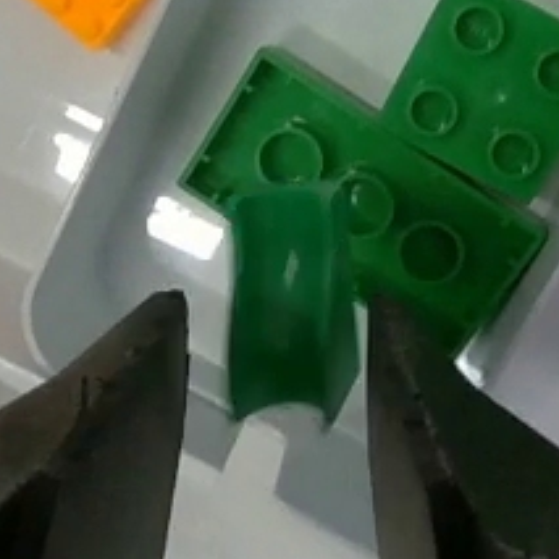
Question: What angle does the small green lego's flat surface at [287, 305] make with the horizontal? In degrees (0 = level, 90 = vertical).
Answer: 18 degrees

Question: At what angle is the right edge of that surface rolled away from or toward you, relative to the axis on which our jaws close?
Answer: 12 degrees toward

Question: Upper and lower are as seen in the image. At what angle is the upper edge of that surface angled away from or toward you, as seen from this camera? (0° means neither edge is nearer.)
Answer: 2 degrees toward

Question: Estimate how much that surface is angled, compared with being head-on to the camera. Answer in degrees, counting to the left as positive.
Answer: 14

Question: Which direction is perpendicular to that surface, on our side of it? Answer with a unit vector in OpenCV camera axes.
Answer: [-0.24, 0.01, -0.97]

